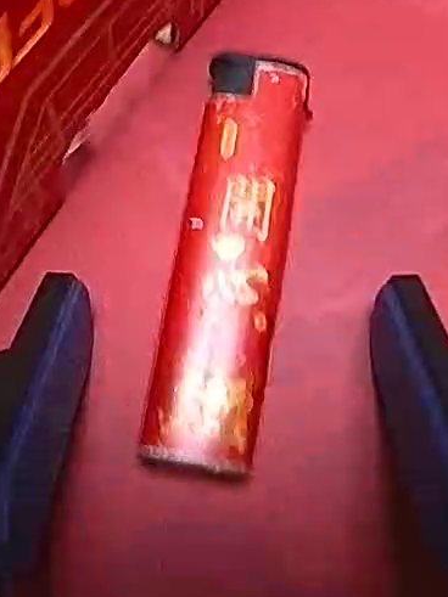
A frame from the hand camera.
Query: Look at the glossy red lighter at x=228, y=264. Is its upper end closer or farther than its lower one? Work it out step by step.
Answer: Ends: upper x=267, y=54; lower x=188, y=473
Axis, lower to upper (right, down, forward): (0.18, -0.95, 0.27)
Result: farther
